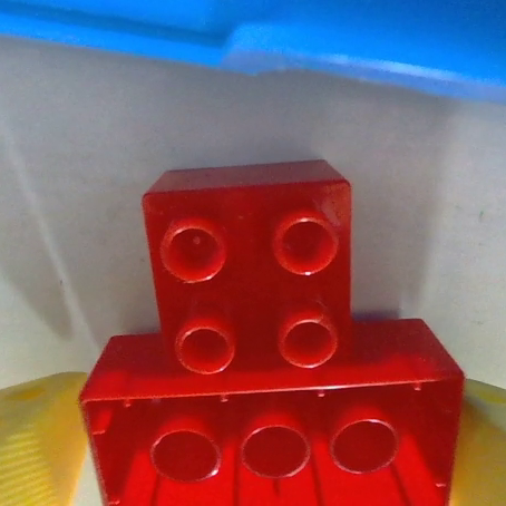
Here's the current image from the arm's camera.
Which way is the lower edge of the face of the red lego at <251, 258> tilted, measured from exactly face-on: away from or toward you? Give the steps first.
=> Normal (right, down, forward): [0.02, 0.32, -0.95]
Result: Away.
